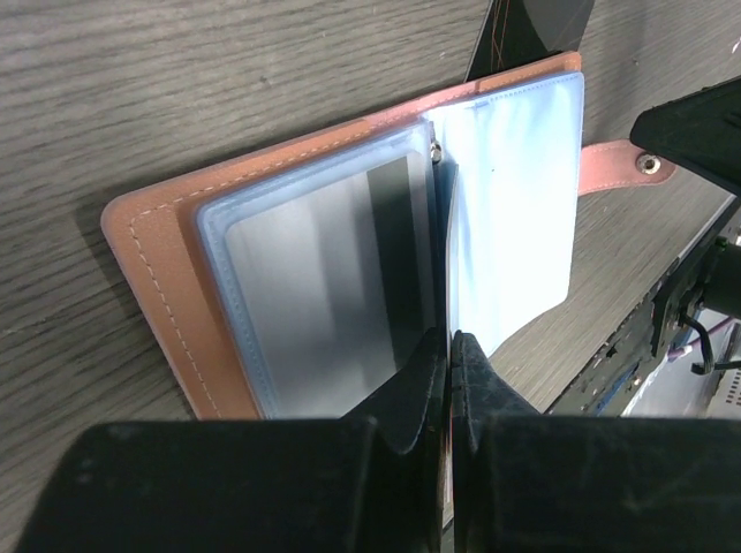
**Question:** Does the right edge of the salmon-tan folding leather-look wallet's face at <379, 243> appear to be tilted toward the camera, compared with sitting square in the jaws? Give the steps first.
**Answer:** Normal (right, down, forward): [0.65, 0.30, -0.70]
Line between the fingertips: [0.99, 0.00, -0.16]
Result: no

